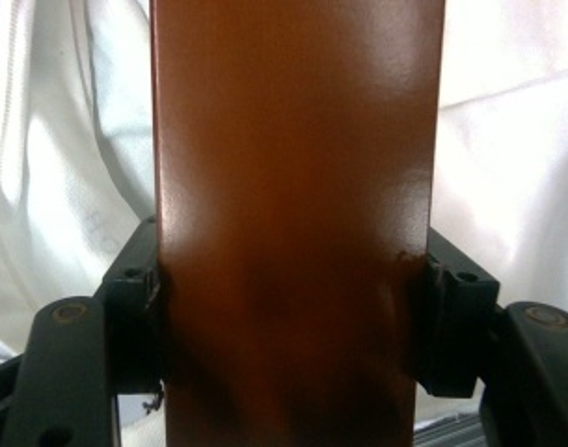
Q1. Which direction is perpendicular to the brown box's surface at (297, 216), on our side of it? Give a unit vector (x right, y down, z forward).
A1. [0.10, 0.13, -0.99]

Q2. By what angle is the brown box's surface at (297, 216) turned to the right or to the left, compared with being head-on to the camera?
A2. Right by 8°

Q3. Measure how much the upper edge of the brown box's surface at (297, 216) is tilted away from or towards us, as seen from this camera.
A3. Towards by 6°

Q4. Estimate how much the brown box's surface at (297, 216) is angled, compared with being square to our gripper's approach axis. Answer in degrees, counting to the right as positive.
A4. -1

